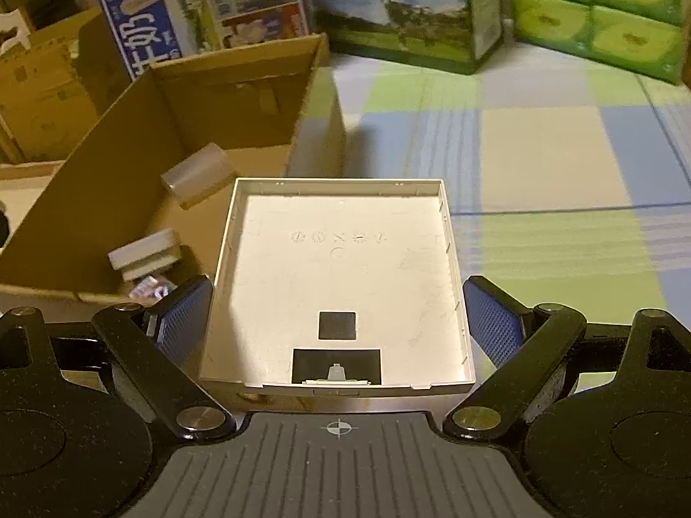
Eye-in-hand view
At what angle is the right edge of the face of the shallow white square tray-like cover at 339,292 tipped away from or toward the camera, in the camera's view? toward by 1 deg
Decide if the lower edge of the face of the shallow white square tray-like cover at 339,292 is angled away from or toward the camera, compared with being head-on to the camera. toward
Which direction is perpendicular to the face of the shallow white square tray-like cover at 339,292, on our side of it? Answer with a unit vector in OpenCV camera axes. (0.00, -0.60, -0.80)
